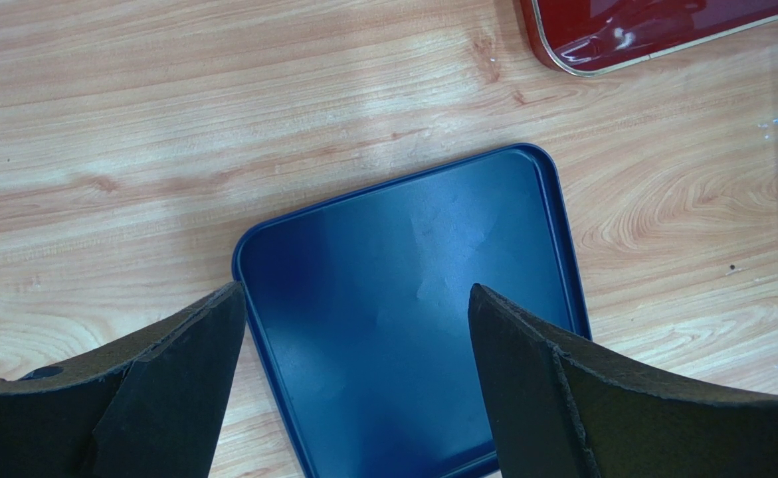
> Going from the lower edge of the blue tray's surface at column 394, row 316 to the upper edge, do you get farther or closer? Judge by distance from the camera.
closer
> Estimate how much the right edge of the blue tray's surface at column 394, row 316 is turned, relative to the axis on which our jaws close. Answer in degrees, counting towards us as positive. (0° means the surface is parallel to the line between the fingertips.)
-11
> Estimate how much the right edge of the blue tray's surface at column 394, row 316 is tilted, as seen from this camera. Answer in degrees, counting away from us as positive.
16
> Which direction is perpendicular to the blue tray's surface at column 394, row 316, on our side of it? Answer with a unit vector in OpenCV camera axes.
[0.26, 0.12, -0.96]
